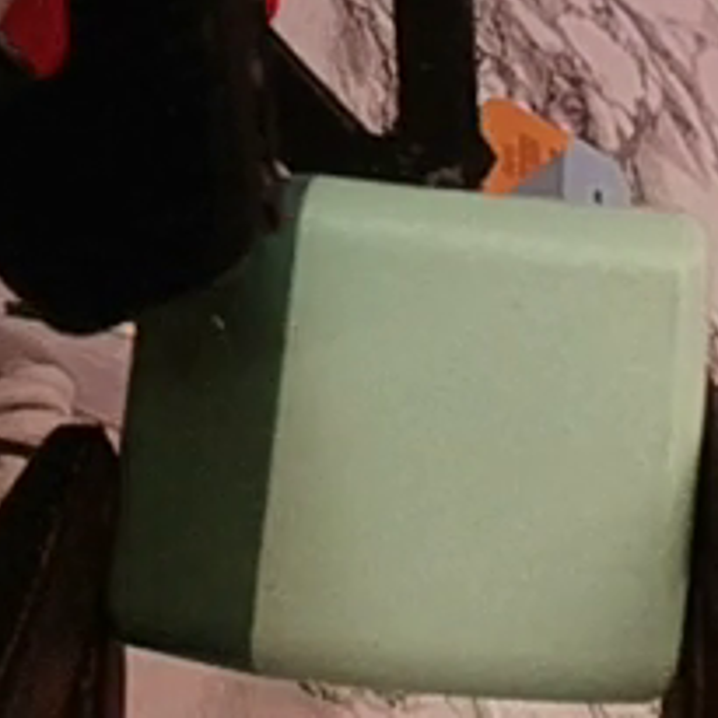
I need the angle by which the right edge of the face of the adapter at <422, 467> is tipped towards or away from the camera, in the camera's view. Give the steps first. Normal (right, down, forward): [-0.08, 0.01, -1.00]
Result: towards the camera by 1 degree
